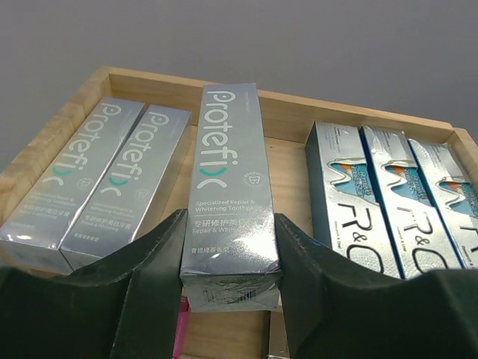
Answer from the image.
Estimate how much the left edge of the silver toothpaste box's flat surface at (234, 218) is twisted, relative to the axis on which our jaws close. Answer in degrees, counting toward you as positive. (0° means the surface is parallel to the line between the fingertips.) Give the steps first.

Normal (right, down, forward): [-0.02, -0.68, -0.73]
Line between the fingertips: [1.00, 0.00, 0.02]
Result: -2

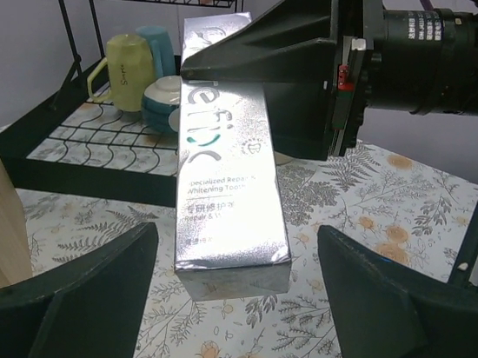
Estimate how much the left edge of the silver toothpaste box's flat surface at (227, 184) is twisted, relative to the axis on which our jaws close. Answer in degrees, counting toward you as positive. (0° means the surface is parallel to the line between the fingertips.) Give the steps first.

Normal (right, down, forward): [-0.10, -0.58, -0.81]
Line between the fingertips: [1.00, 0.00, -0.01]
Result: -5

